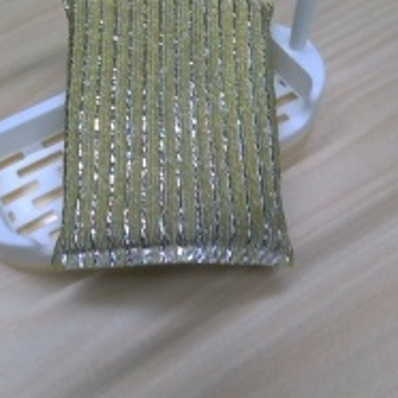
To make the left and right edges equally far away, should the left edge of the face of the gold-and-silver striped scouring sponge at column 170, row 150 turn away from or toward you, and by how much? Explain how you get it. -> Normal (right, down, forward): [0.08, -0.39, -0.92]
Result: Turn it 1° away from me
